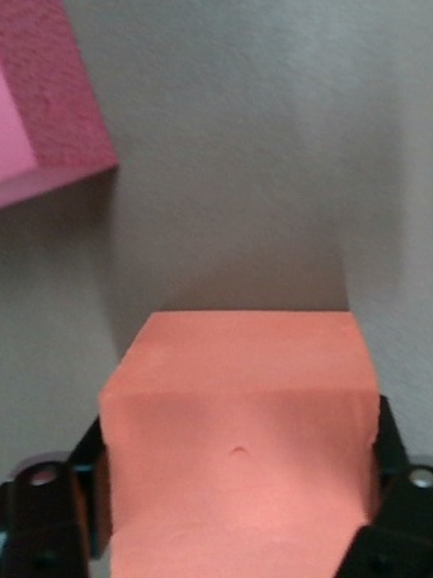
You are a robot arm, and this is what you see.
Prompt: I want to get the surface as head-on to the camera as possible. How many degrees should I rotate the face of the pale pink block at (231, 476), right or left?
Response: Turn it 3° right

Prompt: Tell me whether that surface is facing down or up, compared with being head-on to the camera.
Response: Down

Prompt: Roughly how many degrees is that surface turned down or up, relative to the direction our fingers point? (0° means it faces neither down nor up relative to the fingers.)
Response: 1° down

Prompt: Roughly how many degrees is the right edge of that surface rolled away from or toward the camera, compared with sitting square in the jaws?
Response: 2° away

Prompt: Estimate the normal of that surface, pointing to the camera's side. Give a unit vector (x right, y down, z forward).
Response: [-0.08, 0.21, -0.97]

